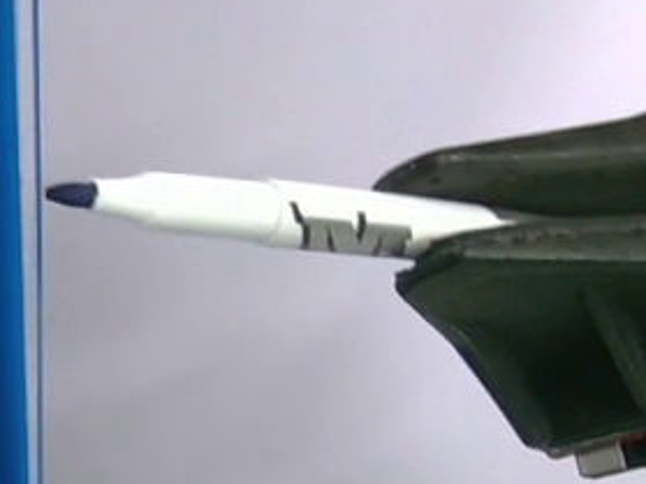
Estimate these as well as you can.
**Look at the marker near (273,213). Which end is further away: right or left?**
the right end

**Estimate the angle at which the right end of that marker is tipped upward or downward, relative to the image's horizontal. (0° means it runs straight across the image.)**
downward by 5 degrees

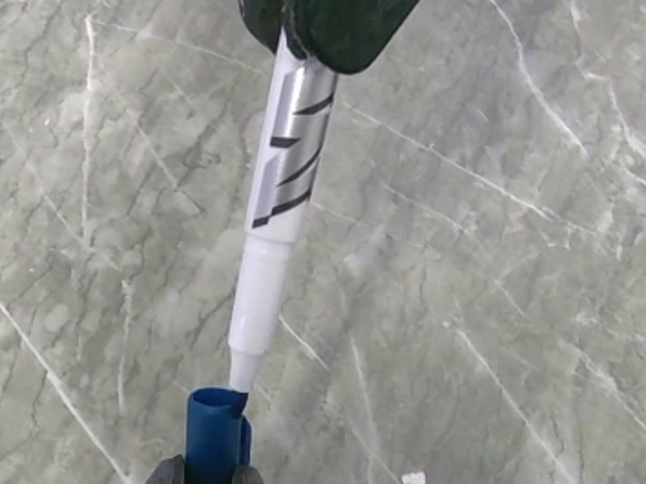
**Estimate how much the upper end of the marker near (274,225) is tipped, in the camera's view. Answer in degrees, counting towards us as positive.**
17

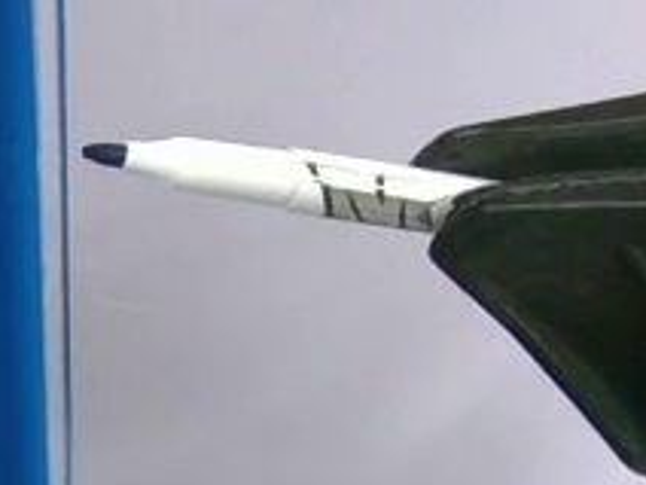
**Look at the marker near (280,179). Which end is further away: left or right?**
the right end

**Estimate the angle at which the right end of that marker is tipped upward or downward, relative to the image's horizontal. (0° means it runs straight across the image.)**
downward by 9 degrees

